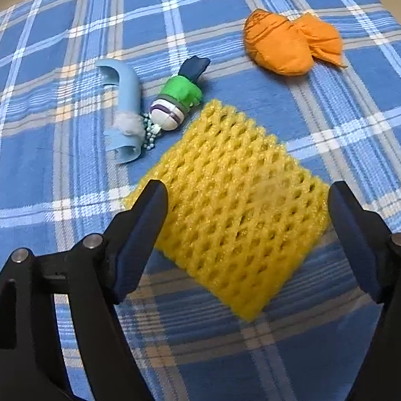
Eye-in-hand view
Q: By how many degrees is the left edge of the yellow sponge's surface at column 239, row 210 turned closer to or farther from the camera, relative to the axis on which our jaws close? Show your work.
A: Normal (right, down, forward): x=-0.14, y=-0.19, z=-0.97
Line between the fingertips: x=0.99, y=0.03, z=-0.16
Result: closer by 1°
